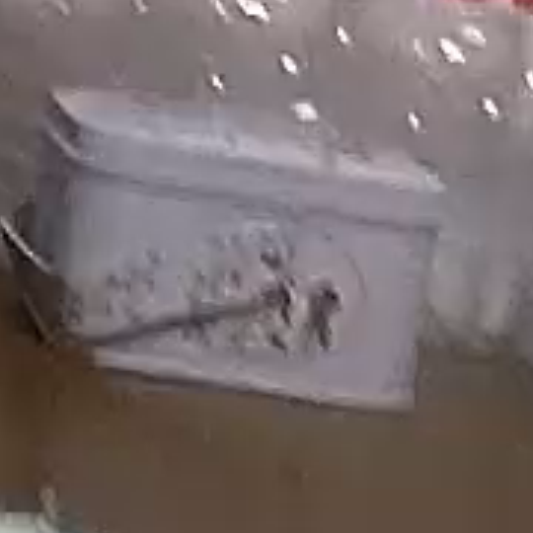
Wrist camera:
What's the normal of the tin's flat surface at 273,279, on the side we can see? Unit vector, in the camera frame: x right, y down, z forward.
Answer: (0.27, 0.20, -0.94)
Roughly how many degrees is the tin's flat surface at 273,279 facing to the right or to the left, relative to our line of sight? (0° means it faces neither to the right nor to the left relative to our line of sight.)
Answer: To the right by 16 degrees.
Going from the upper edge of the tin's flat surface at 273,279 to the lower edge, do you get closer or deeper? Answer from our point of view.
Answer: Deeper.
